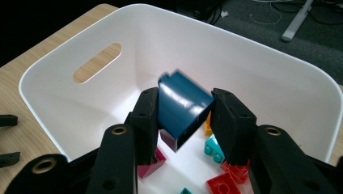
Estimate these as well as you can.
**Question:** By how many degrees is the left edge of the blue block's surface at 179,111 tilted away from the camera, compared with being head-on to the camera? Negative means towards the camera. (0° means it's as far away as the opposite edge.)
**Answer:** 6

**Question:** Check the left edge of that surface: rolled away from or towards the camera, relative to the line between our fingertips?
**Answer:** Away.

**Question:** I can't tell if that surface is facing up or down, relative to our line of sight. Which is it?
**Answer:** Up.

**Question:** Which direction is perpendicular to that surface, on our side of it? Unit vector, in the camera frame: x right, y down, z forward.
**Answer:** [-0.14, -0.39, -0.91]

